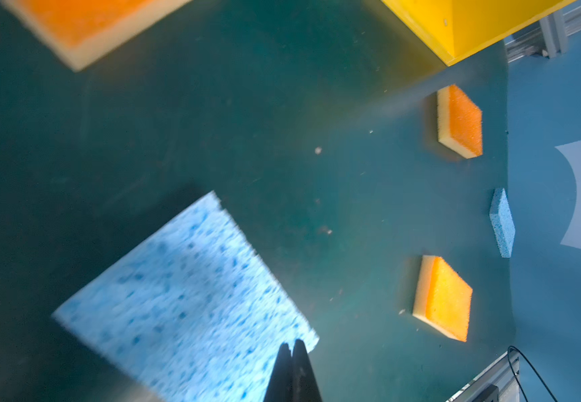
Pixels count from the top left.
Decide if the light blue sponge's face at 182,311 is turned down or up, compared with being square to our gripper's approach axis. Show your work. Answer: Normal (right, down, forward): [0.55, -0.05, -0.83]
Fingers: [-0.01, -0.37, 0.93]
Result: Up.
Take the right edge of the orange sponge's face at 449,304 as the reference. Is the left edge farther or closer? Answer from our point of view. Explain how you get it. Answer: Normal (right, down, forward): [0.57, -0.10, -0.82]
Result: Closer.
